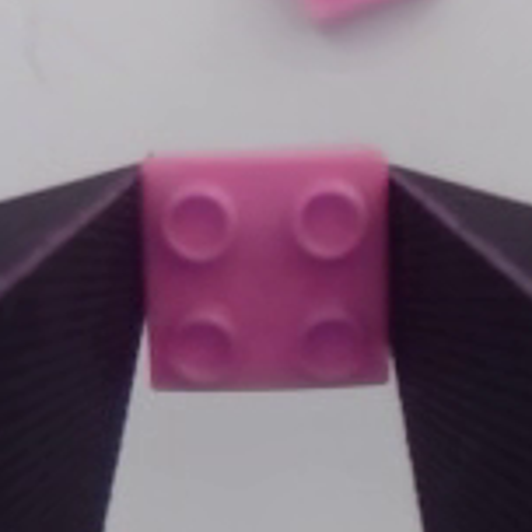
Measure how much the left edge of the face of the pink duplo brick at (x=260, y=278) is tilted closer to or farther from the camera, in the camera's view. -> farther by 3°
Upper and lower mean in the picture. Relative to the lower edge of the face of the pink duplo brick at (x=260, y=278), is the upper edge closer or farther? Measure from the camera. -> closer
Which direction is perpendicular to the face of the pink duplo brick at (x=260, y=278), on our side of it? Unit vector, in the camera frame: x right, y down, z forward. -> (-0.04, 0.25, -0.97)
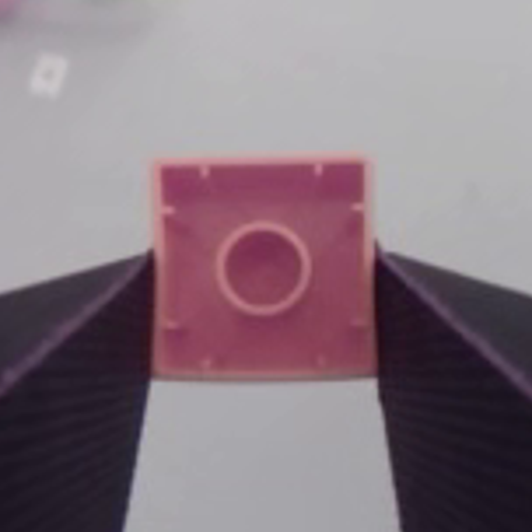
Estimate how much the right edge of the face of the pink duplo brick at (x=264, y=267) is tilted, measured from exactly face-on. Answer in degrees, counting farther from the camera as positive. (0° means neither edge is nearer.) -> -1
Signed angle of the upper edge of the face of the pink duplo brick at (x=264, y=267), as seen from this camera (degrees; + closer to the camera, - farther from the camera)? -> 2
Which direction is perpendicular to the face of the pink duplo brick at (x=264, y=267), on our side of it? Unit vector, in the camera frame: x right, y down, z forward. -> (-0.01, 0.03, -1.00)
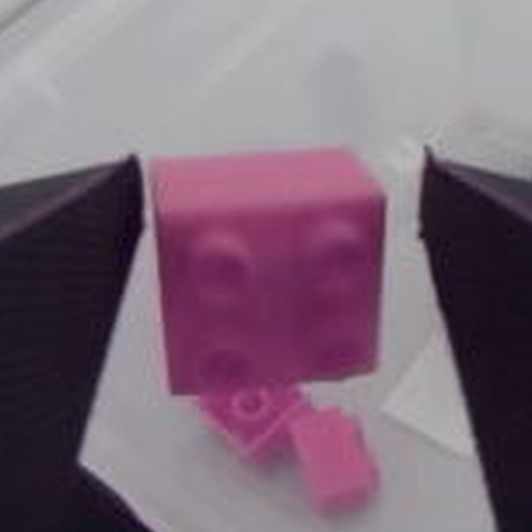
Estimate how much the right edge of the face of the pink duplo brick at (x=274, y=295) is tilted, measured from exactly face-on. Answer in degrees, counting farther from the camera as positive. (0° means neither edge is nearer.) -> 6
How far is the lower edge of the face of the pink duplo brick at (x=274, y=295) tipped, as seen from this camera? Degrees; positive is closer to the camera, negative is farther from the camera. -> -28
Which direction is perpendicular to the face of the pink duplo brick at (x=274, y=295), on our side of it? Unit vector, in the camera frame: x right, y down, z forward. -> (0.08, 0.43, -0.90)
